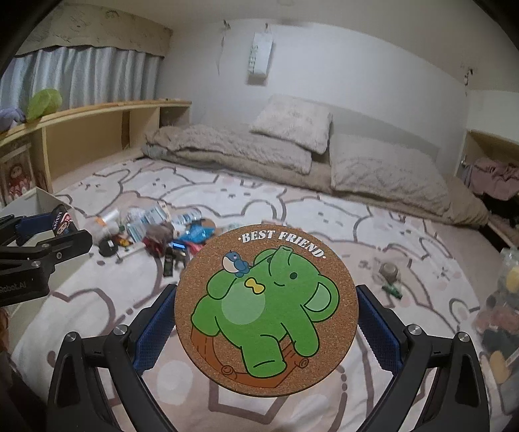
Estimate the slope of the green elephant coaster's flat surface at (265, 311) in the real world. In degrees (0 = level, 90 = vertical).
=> 25 deg
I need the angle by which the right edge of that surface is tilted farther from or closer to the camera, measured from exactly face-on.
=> closer by 1 deg
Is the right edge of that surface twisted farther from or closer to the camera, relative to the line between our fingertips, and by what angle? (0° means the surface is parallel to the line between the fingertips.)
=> 0 deg
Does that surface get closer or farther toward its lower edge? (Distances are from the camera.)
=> closer
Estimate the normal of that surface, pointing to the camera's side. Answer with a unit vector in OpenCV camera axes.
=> (-0.04, -0.62, -0.78)
